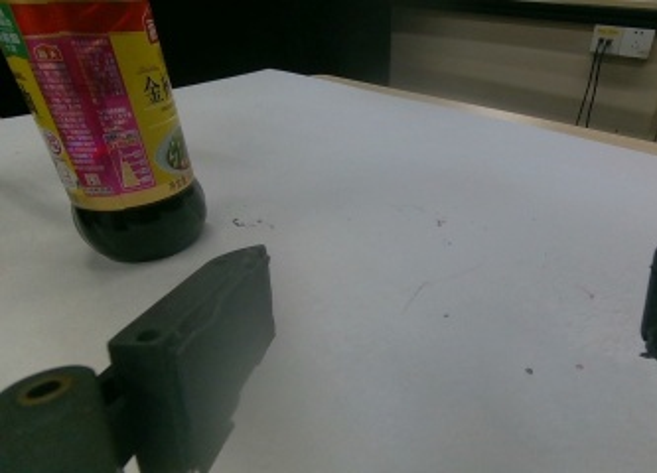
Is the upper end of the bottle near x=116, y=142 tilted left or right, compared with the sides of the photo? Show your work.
Ends: upper x=63, y=1; lower x=158, y=258
Result: Left

